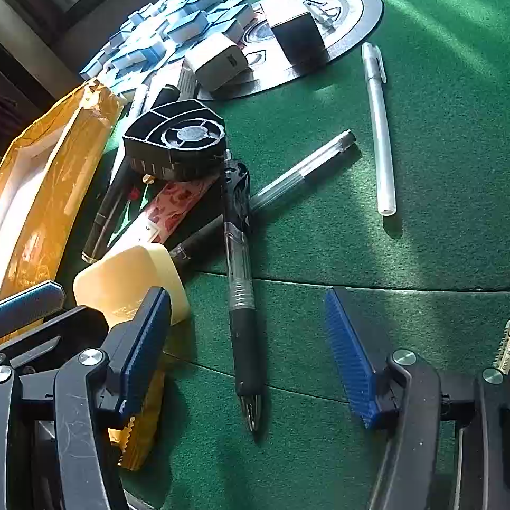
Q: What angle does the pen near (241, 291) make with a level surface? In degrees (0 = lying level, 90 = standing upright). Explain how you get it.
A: Ends: upper (230, 149); lower (252, 432)
Axis, lower to upper (right, down, forward): (-0.09, -0.90, 0.42)
Up: (-0.43, -0.41, -0.80)
Result: 5°
